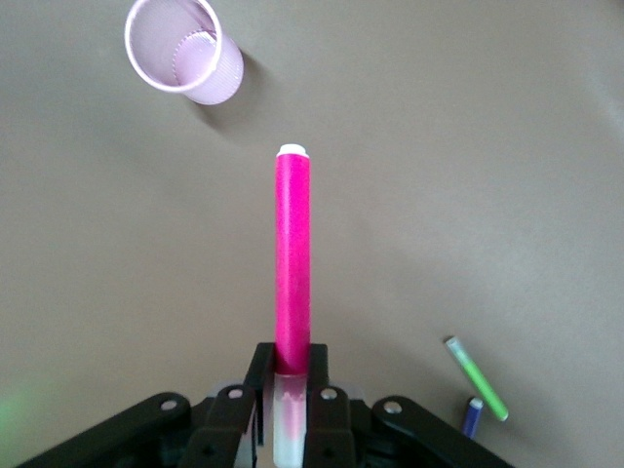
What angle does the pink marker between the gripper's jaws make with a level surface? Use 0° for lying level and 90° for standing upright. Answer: 18°
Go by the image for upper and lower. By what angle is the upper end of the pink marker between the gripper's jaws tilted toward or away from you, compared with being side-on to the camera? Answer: 4° away from me
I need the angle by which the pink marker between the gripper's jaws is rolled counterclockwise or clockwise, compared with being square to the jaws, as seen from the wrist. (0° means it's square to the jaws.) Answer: 0°
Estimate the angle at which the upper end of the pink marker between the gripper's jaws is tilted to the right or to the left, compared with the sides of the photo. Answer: 0°
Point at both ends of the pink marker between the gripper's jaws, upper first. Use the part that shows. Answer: (292, 144) and (293, 374)
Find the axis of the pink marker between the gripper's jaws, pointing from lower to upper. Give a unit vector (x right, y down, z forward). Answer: (-0.01, -0.99, 0.13)
